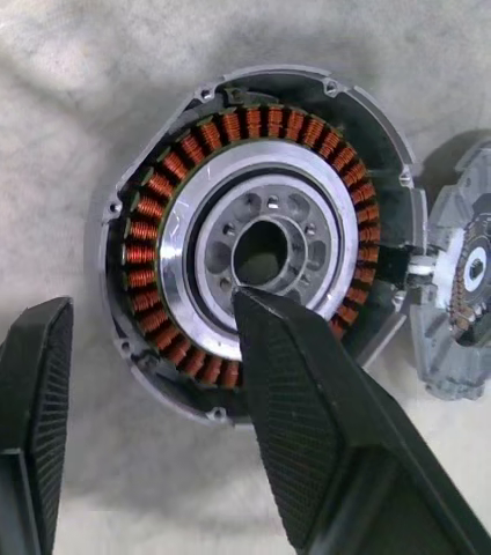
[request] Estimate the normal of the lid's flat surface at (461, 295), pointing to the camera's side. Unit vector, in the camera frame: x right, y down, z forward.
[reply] [0.58, 0.25, -0.78]
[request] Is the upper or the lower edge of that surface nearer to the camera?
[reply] upper
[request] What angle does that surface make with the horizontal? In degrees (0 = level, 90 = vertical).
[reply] 9°
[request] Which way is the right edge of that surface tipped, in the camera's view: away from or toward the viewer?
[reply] away
